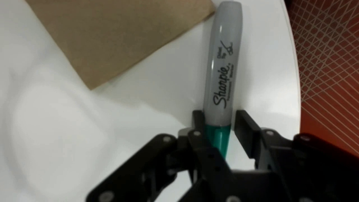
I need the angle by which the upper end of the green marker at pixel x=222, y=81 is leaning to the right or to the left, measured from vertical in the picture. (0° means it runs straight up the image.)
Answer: 5 degrees right
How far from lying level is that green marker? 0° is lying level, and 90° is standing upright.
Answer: 5 degrees
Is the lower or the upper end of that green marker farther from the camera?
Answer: lower
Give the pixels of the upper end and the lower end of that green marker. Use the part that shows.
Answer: x=229, y=1 and x=215, y=155
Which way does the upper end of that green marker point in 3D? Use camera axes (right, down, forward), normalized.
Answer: [0.03, -0.96, -0.29]
